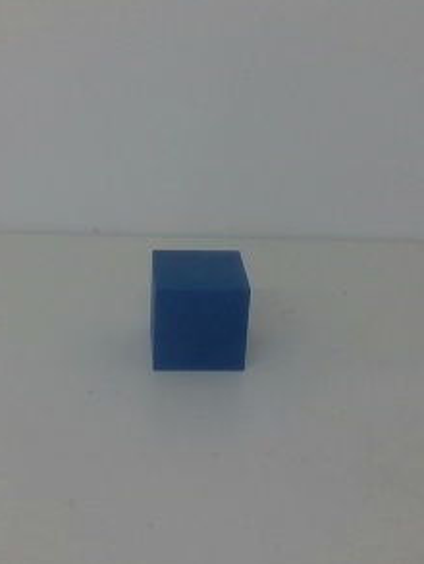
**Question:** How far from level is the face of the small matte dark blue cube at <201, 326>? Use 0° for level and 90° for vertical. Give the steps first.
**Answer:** Normal (right, down, forward): [0.08, 0.51, -0.86]
Up: [0.04, -0.90, -0.44]
Result: 85°

